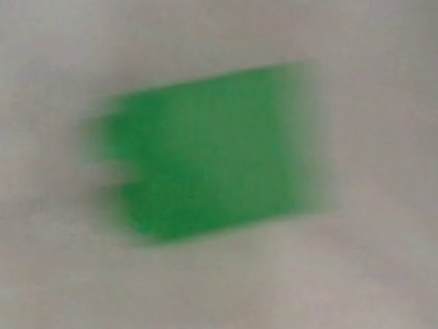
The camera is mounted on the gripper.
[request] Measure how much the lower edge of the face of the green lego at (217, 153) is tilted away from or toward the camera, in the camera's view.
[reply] Away from the camera by 1°
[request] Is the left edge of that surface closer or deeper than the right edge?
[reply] Closer
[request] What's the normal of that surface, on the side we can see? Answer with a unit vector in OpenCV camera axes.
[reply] (0.17, 0.02, -0.99)
